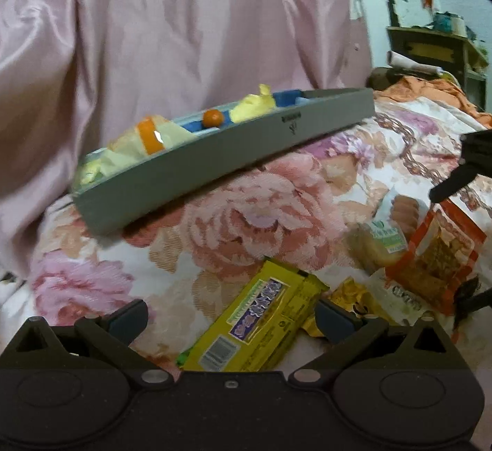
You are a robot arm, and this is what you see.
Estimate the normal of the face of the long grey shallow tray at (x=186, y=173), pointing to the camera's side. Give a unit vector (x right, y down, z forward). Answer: (0.59, 0.47, -0.66)
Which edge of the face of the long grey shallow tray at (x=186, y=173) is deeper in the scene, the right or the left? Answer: Right.
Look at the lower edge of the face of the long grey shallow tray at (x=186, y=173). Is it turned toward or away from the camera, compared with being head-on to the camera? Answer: Away.
